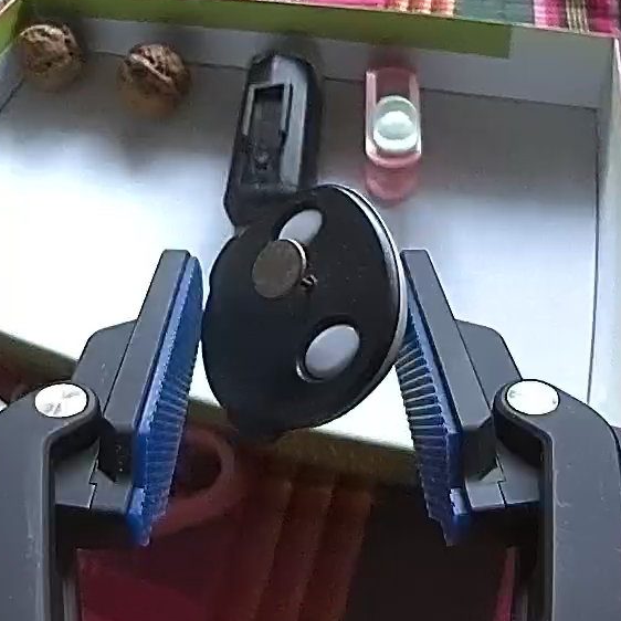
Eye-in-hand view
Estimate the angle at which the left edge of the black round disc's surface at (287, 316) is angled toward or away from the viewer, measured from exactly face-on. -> Away by 31 degrees.
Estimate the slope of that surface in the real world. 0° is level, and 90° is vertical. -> 28 degrees.
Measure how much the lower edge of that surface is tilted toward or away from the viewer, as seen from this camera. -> Toward by 14 degrees.
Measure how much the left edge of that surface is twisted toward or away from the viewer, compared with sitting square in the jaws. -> Away by 31 degrees.
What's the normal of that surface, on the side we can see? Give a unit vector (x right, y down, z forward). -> [-0.48, -0.21, -0.85]
